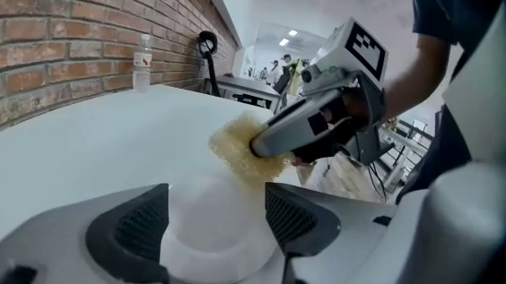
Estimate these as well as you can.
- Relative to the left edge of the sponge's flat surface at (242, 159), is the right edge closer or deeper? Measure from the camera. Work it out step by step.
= Normal (right, down, forward): x=0.44, y=-0.10, z=-0.89
Result: Deeper.
